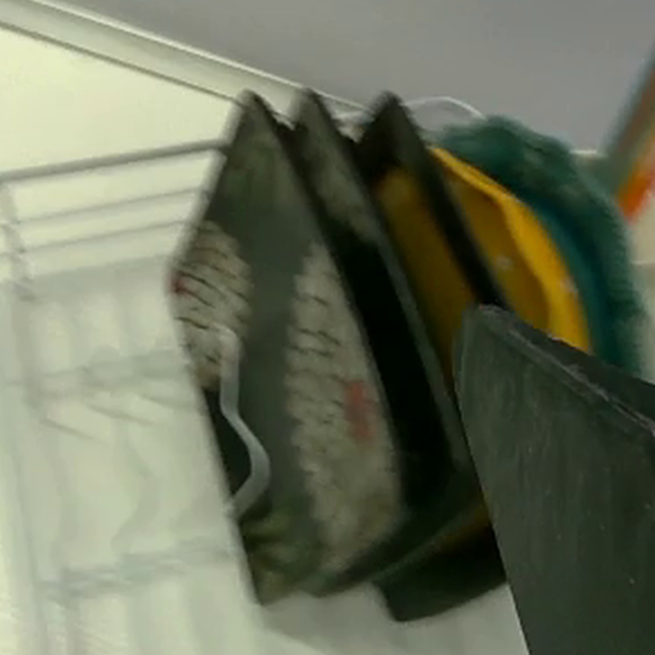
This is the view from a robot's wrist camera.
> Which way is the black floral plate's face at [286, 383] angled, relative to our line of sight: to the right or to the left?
left
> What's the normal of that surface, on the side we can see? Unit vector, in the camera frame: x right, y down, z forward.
(-0.89, 0.15, -0.44)
